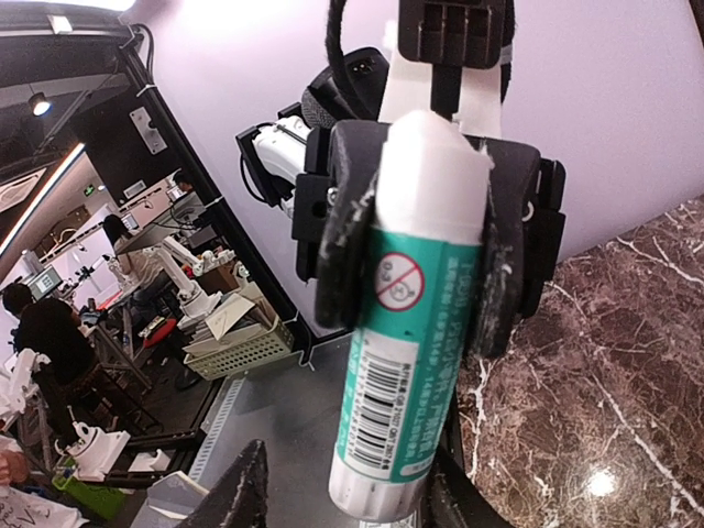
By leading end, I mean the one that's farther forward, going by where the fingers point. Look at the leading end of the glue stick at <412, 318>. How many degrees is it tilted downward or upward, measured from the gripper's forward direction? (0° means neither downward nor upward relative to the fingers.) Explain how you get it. Ends: upper <437, 112>; lower <372, 521>
Axis, lower to upper (right, down, forward): x=0.11, y=-0.98, z=-0.16
Fingers: x=-0.02, y=-0.43, z=0.90
Result: Upward by 74°.
